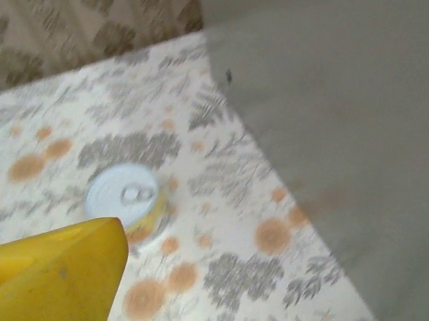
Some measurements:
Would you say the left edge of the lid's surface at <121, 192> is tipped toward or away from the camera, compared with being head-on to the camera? Away.
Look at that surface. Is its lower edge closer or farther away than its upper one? Closer.
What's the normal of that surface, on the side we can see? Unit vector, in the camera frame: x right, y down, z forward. [-0.11, -0.50, -0.86]
